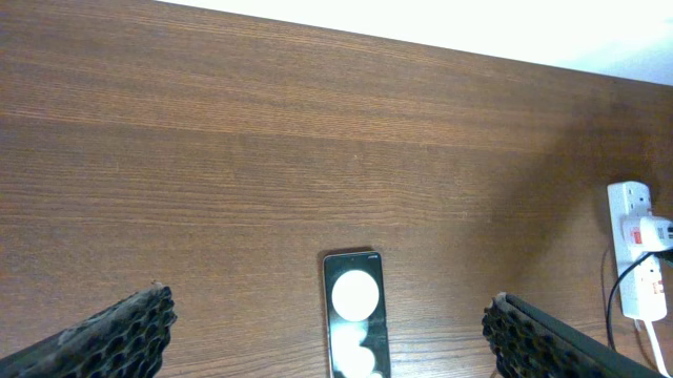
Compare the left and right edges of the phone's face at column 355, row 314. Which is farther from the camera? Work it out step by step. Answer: Normal (right, down, forward): x=0.28, y=-0.14, z=-0.95
Result: right
